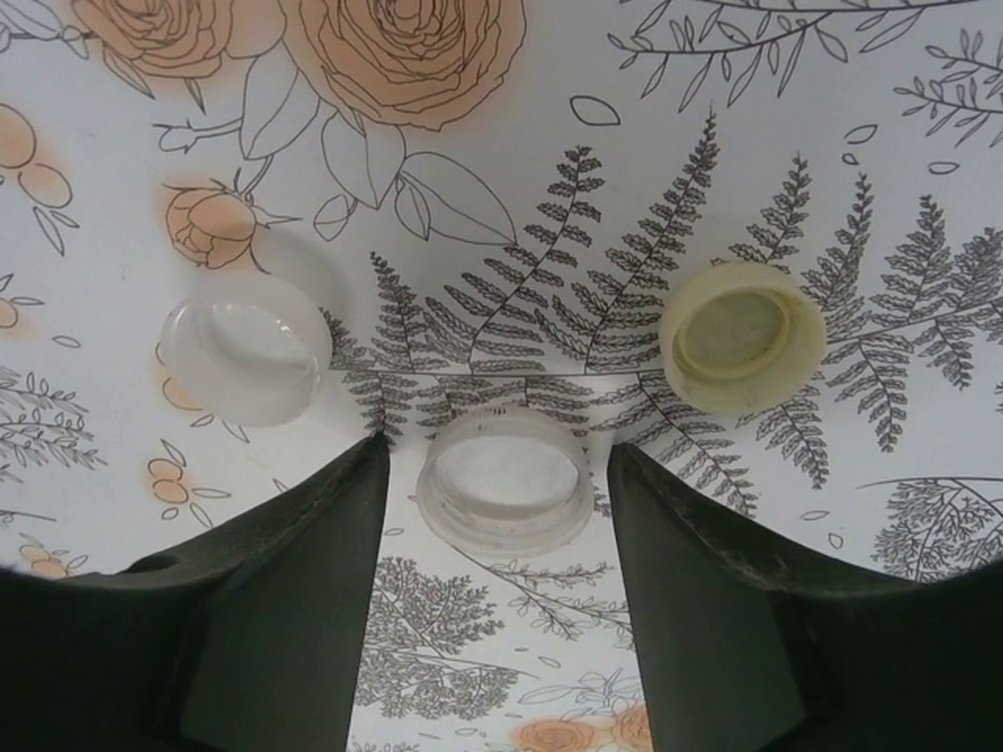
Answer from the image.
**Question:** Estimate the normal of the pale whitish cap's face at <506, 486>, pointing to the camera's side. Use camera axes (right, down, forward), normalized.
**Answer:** (-0.02, 0.56, -0.83)

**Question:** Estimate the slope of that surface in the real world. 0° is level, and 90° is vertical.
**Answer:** 2°.

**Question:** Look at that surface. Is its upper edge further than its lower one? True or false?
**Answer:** False.

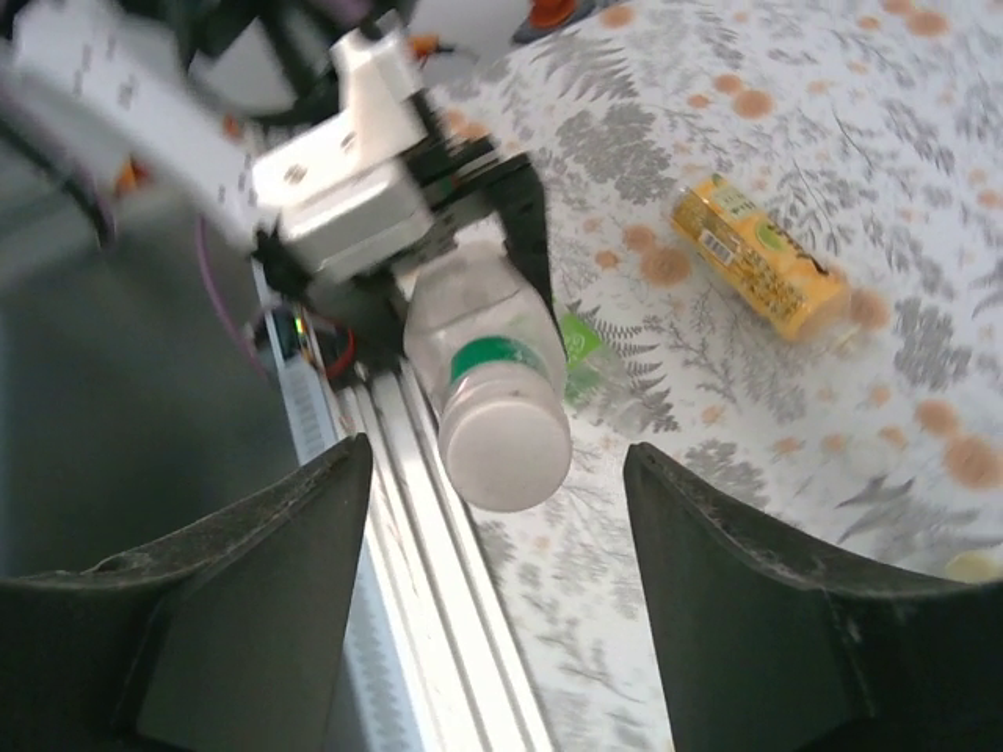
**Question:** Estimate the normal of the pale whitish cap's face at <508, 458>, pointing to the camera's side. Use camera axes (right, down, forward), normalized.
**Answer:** (0.09, 0.28, -0.95)

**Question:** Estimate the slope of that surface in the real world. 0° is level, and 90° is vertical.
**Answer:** 44°.

